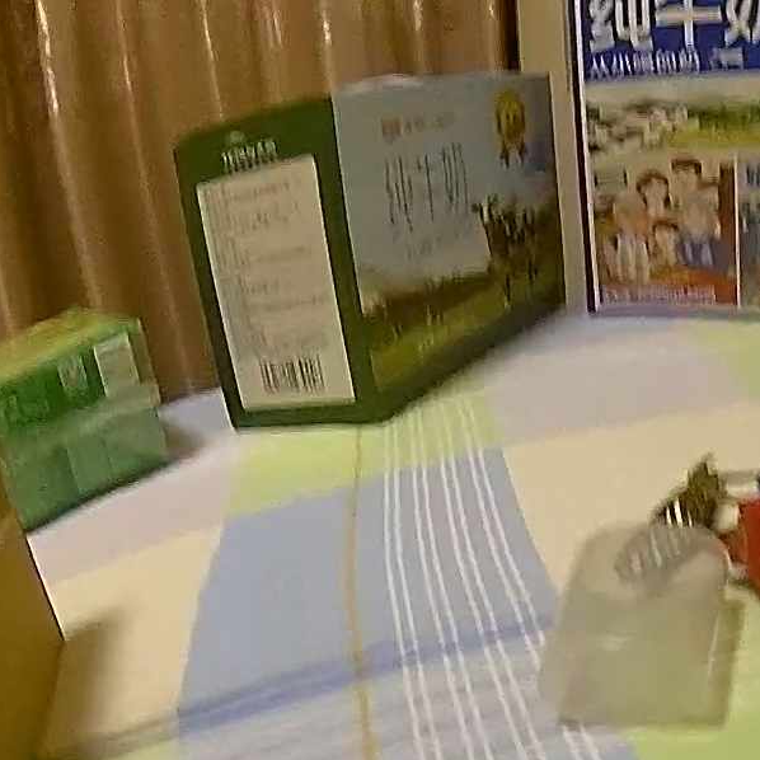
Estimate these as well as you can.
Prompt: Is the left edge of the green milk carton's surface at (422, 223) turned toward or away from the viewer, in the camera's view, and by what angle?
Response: Toward the viewer by 57 deg.

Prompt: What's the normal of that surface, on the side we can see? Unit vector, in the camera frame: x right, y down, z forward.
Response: (0.81, -0.02, -0.58)

